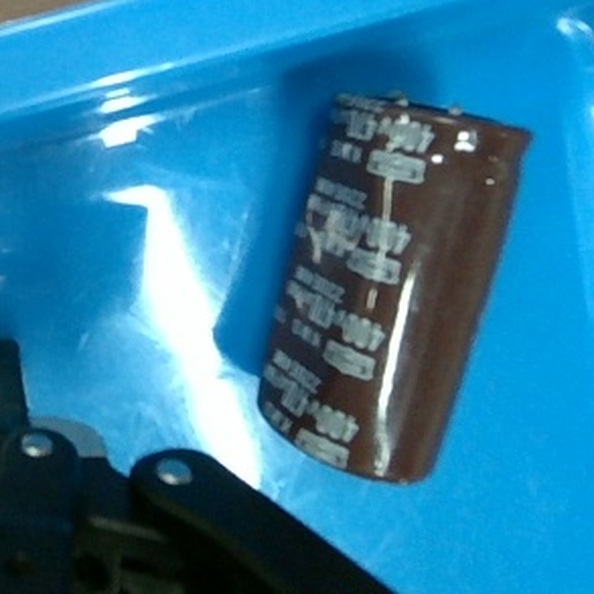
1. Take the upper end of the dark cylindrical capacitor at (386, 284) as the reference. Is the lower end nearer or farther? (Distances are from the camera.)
Farther.
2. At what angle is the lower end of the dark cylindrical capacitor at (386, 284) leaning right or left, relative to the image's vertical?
14 degrees left.
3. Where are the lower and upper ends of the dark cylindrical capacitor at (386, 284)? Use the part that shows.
(341, 468) and (430, 105)
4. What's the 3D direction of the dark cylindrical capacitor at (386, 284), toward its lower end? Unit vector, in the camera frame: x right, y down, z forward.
x=-0.24, y=0.93, z=0.27
